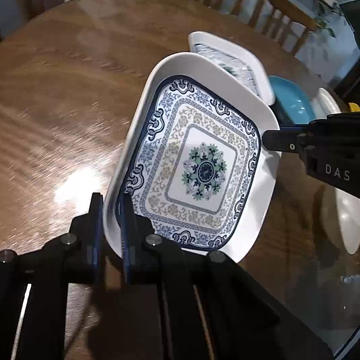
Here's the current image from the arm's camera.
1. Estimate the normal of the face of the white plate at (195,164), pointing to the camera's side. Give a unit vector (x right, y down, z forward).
[0.50, 0.12, -0.86]
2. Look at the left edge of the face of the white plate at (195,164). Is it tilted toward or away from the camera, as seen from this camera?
Toward the camera.
